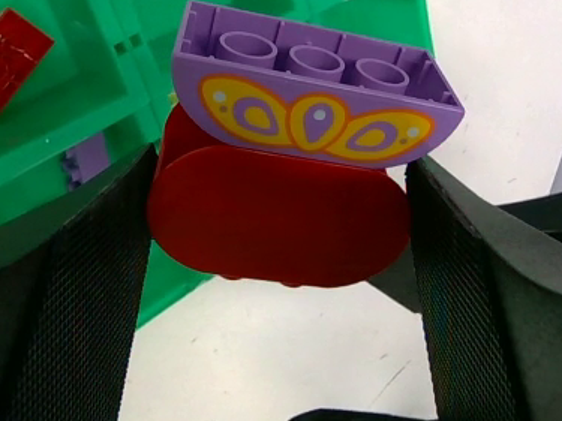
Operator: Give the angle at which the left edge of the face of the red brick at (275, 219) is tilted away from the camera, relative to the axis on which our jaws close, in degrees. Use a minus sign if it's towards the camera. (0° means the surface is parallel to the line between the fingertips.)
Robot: -5
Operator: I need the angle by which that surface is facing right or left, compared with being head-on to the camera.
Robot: right by 3°
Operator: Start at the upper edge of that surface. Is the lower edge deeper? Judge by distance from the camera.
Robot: yes
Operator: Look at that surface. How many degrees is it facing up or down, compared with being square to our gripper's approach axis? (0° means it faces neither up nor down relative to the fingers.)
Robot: up by 26°
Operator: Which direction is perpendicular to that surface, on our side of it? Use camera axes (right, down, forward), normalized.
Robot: x=0.04, y=0.60, z=-0.80
